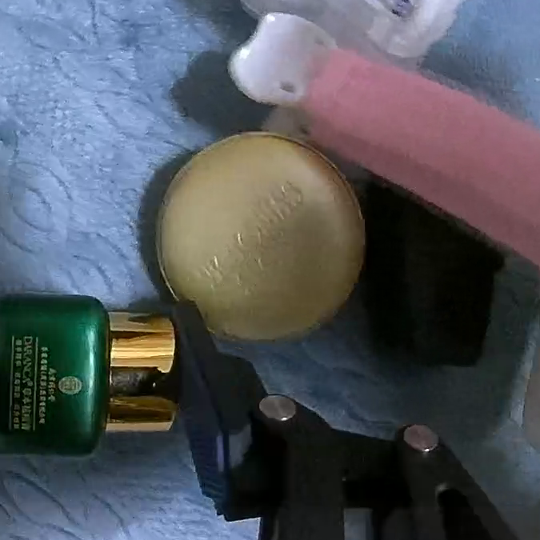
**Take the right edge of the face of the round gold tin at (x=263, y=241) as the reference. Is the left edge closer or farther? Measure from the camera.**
Closer

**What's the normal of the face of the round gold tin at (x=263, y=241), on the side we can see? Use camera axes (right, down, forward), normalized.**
[0.16, 0.03, -0.99]

